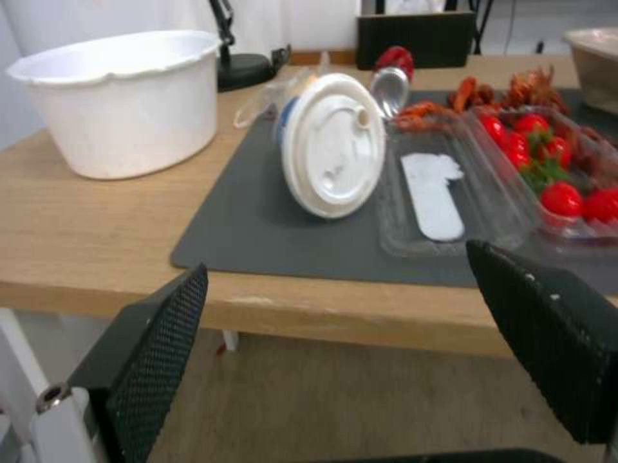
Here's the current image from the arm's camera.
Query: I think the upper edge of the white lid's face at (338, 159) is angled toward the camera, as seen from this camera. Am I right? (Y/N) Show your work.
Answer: Normal (right, down, forward): (0.29, 0.30, -0.91)
Result: Y
